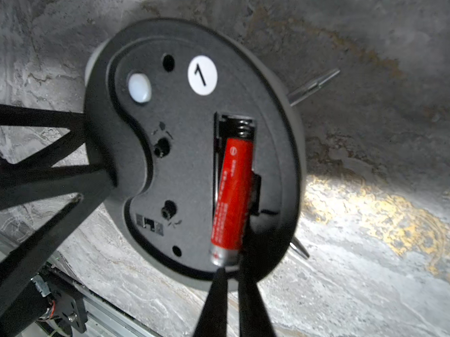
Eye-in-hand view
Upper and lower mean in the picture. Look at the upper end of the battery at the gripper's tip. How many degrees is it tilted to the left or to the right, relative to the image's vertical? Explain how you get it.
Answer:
Ends: upper (241, 119); lower (225, 267)
Result: 6 degrees to the right
